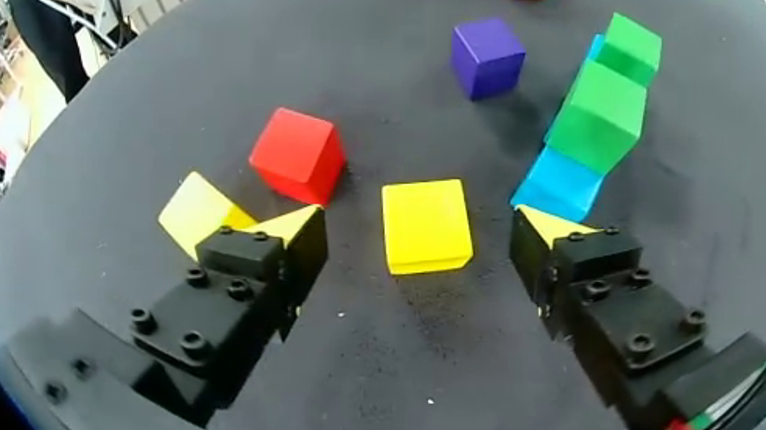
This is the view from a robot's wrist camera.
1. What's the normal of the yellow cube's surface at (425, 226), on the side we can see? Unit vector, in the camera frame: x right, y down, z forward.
x=-0.08, y=-0.30, z=-0.95
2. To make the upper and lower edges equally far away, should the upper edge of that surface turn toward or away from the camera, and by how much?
turn it 16 deg toward the camera
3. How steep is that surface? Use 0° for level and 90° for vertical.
1 deg
